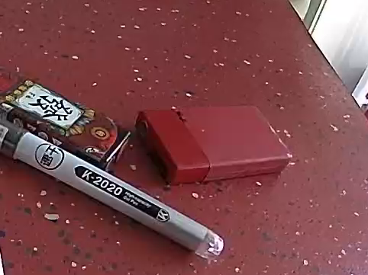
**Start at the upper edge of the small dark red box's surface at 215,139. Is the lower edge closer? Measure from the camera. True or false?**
true

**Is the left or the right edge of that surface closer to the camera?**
left

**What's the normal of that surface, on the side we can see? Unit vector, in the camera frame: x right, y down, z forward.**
[0.38, -0.70, -0.60]

